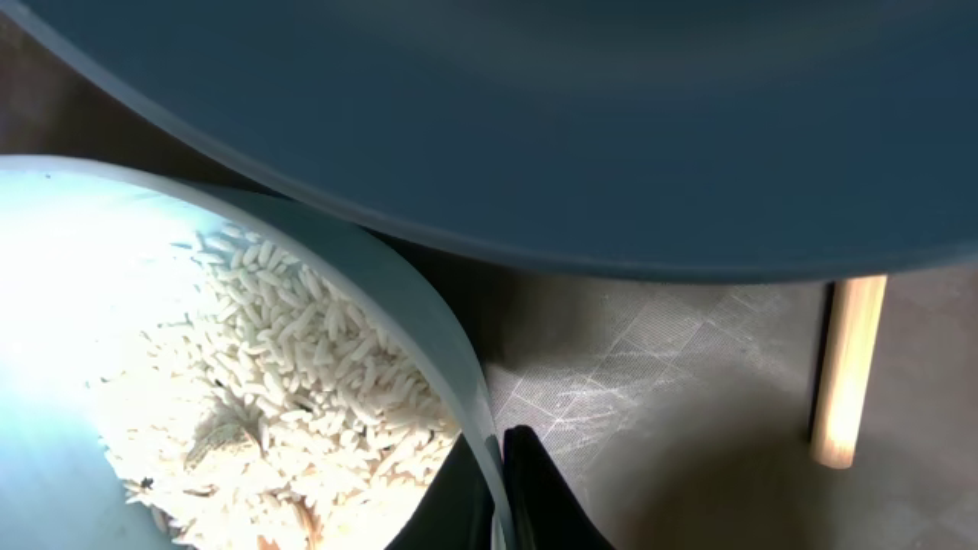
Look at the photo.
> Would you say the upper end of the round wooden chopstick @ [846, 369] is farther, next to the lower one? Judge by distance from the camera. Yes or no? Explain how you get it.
Ends: upper [860, 273]; lower [831, 467]
Axis, lower to upper (right, down, forward): (-0.04, -0.97, -0.25)
Result: No.
